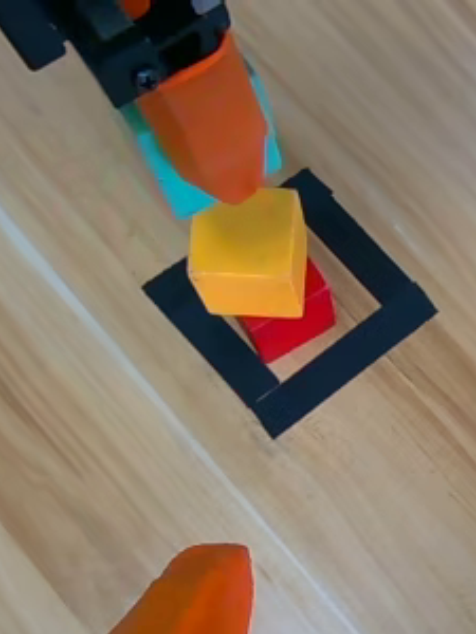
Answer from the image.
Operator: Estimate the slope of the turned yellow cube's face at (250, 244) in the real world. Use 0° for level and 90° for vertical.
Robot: 3 degrees.
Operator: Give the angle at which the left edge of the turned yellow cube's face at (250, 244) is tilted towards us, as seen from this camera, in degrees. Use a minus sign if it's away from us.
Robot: -10
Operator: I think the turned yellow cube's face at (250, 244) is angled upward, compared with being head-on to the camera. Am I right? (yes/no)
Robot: Yes.
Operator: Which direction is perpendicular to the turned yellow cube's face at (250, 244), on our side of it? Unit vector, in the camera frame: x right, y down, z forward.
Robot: x=-0.17, y=-0.37, z=-0.91
